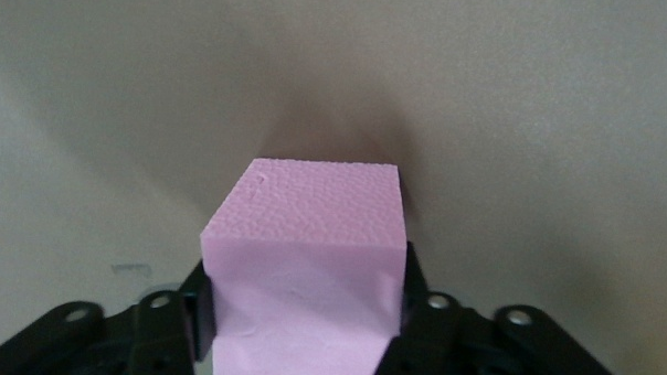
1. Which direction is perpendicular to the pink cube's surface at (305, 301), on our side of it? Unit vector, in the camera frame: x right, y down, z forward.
x=-0.09, y=0.43, z=-0.90
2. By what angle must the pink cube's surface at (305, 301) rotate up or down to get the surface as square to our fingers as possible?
Turn it up by 11°.
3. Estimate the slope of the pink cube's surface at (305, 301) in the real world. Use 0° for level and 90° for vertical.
2°.
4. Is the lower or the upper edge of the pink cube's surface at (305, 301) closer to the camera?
Upper.
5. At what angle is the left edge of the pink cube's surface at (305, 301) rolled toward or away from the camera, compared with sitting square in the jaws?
Away by 4°.
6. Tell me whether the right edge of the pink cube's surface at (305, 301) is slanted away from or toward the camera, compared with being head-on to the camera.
Toward.
